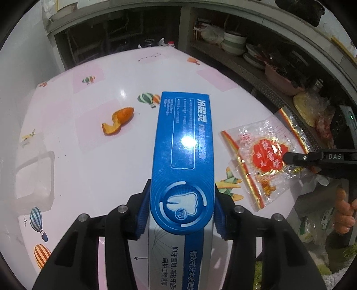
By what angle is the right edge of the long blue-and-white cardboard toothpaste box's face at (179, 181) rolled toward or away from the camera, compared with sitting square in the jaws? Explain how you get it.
Normal (right, down, forward): [0.03, -0.40, -0.92]
Line between the fingertips: [1.00, 0.01, 0.01]
Result: Away from the camera by 1°

